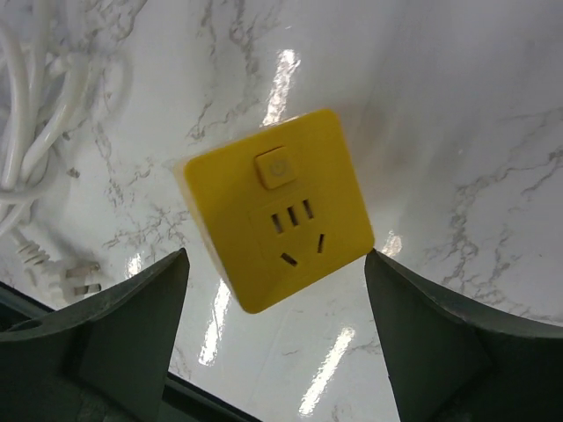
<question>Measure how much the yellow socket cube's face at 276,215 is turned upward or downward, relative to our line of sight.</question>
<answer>6 deg downward</answer>
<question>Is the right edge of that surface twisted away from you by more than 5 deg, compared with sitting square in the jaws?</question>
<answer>yes</answer>
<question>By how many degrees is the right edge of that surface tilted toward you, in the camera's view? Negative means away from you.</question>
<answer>-14</answer>
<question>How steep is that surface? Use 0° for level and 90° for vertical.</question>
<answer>36 deg</answer>
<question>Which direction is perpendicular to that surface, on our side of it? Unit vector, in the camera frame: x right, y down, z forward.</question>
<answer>(0.26, 0.09, -0.96)</answer>
